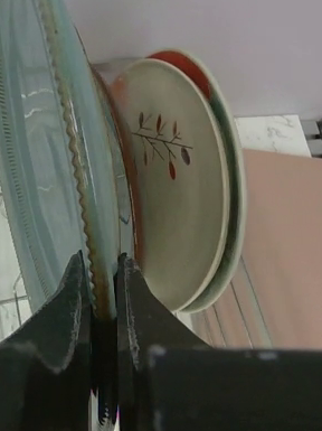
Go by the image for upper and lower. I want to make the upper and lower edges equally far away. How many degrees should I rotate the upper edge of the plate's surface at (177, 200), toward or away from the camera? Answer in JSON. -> {"turn": "away", "degrees": 1}
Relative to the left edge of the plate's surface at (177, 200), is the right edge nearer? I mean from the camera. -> Yep.
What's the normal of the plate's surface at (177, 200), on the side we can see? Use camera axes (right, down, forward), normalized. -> [-0.82, 0.03, -0.57]
